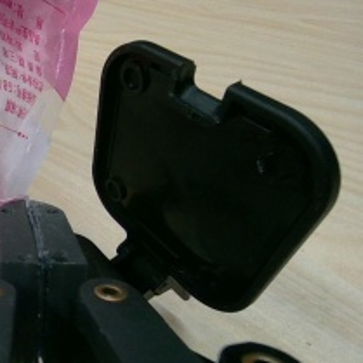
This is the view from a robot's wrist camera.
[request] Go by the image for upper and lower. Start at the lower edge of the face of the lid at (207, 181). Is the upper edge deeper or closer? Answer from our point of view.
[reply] closer
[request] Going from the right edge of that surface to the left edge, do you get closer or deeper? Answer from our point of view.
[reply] deeper
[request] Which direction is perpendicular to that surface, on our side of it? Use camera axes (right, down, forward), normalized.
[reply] [-0.70, 0.39, -0.60]
